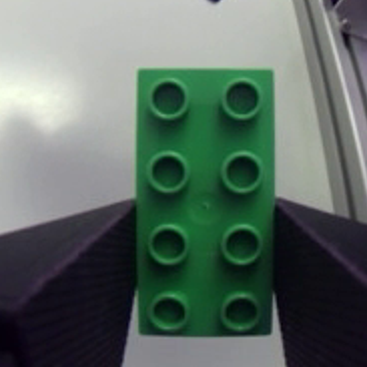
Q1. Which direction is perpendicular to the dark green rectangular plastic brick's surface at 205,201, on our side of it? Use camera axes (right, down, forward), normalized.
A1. x=-0.10, y=-0.01, z=-0.99

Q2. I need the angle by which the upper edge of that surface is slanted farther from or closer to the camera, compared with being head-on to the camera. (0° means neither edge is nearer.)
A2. 2 deg closer.

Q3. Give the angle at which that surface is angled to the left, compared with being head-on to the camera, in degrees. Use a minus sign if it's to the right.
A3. 3

